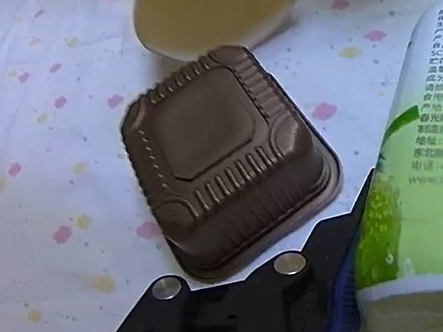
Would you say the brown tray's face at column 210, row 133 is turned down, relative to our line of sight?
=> no
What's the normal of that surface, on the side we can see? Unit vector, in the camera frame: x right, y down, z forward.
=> x=-0.33, y=-0.44, z=-0.84
